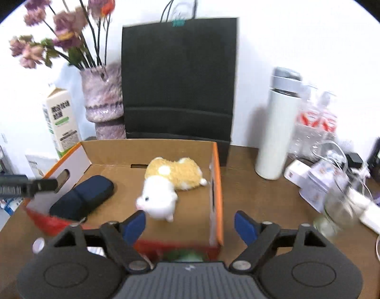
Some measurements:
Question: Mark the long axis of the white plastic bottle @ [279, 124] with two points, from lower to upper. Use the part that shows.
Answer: [265, 178] and [287, 68]

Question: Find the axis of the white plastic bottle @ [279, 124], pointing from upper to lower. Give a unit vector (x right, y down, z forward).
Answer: [0.01, 0.87, 0.49]

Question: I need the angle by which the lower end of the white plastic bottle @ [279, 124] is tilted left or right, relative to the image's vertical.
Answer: 11° left

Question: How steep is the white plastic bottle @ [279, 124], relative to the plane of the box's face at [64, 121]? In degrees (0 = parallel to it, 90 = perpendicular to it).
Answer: 1°

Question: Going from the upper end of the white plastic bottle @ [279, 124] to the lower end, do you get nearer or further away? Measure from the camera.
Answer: further away

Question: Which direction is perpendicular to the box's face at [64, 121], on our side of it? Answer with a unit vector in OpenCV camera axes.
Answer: [0.84, 0.27, -0.46]

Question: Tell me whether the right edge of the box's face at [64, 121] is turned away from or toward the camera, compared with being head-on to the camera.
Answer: away

